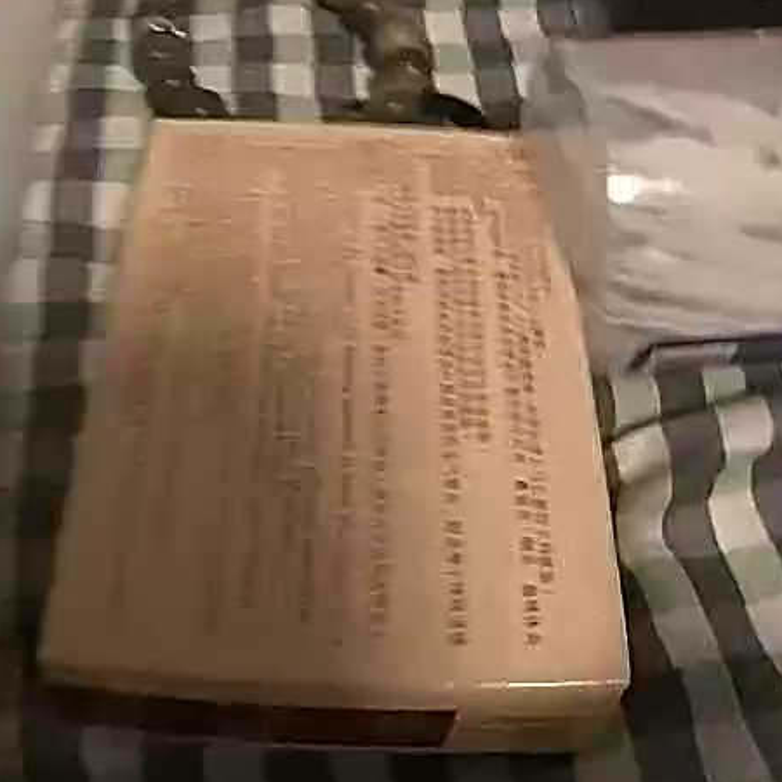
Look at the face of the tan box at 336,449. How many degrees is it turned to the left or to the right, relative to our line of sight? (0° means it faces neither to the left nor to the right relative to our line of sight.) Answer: to the right by 2 degrees
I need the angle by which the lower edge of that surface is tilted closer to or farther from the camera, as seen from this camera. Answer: closer to the camera by 30 degrees
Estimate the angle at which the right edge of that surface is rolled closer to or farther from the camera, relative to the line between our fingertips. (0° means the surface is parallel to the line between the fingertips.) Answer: farther from the camera by 2 degrees
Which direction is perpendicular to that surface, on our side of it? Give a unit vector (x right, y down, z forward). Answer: x=0.07, y=-0.55, z=-0.83
